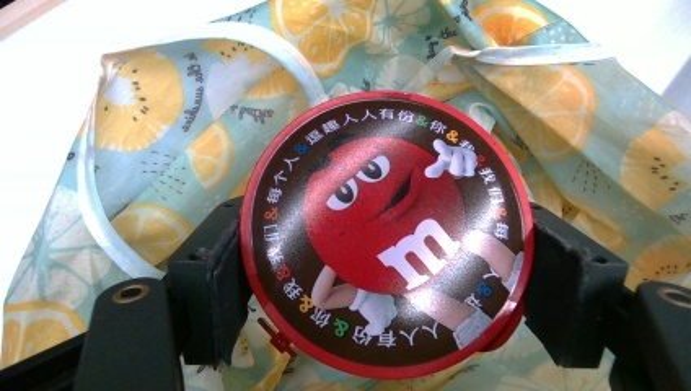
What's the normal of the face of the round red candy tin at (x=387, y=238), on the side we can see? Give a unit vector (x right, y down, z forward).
x=-0.01, y=-0.21, z=-0.98
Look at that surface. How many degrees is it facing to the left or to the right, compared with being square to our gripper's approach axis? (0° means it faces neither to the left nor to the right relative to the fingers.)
left by 1 deg
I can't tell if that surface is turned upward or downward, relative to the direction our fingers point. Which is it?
up
